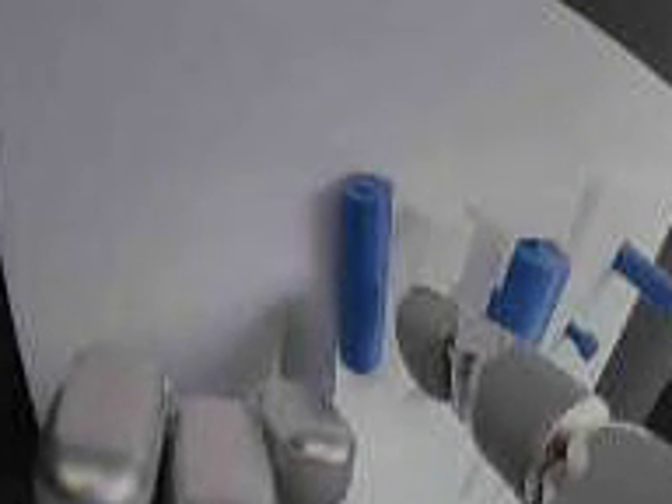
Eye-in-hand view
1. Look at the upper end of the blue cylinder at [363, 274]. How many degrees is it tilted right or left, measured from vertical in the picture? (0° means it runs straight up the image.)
1° right
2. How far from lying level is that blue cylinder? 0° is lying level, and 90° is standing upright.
2°
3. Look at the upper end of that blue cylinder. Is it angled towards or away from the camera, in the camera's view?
Towards
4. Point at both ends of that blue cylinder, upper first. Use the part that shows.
[366, 176] and [361, 372]
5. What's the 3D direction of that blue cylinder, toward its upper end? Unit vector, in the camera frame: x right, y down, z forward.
(-0.01, -0.85, -0.53)
